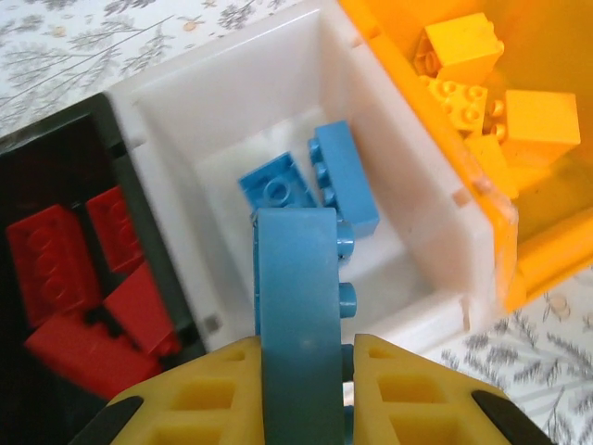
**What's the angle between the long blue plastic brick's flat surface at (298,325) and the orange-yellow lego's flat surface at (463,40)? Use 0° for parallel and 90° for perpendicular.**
9 deg

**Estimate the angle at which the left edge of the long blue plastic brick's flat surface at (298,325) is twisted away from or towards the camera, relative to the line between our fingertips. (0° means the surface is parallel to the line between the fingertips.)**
Towards by 2 deg

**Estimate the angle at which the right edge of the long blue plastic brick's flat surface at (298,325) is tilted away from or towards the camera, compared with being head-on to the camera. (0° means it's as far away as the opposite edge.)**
Away by 1 deg

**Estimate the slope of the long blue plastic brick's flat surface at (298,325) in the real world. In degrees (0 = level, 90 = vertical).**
11 deg

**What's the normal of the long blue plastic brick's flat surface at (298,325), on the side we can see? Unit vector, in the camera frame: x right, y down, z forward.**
x=0.01, y=-0.12, z=-0.99

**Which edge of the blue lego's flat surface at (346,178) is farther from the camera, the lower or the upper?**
Upper

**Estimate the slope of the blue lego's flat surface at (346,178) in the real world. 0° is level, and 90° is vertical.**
2 deg

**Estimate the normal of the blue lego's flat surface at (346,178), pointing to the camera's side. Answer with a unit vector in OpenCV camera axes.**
x=-0.04, y=-0.29, z=-0.96

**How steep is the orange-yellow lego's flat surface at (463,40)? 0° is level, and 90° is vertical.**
2 deg

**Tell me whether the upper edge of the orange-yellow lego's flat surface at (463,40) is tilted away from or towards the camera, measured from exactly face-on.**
Away

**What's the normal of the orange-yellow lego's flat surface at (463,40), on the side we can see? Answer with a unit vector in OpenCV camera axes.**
x=-0.06, y=-0.25, z=-0.97

